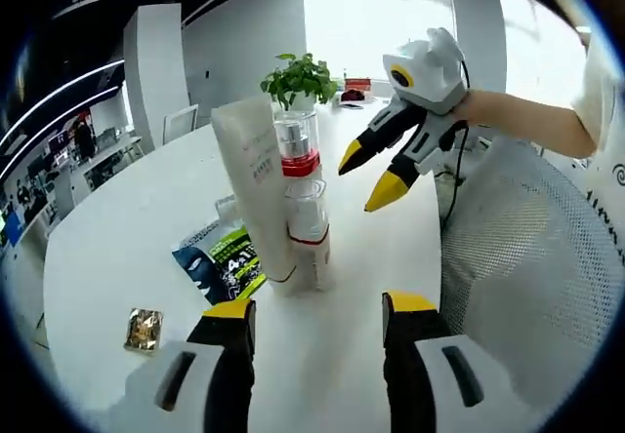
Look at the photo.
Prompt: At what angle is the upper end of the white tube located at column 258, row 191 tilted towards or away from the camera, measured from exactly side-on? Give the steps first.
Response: Ends: upper column 241, row 100; lower column 284, row 282
Axis, lower to upper (right, down, forward): x=-0.08, y=-0.80, z=-0.59
Result: towards the camera by 34 degrees

